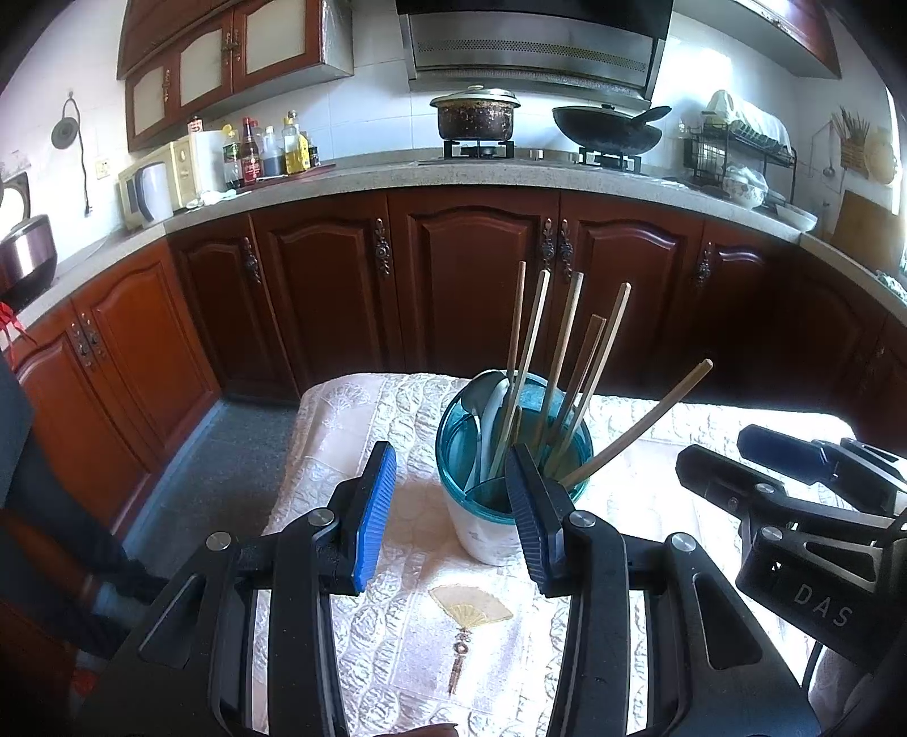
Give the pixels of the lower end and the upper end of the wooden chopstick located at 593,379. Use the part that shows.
551,472 and 628,283
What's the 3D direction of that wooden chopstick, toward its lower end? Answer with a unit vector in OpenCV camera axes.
x=-0.22, y=0.89, z=0.40
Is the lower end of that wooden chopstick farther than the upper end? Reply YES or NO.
YES
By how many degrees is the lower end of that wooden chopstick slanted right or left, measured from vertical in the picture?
22 degrees left
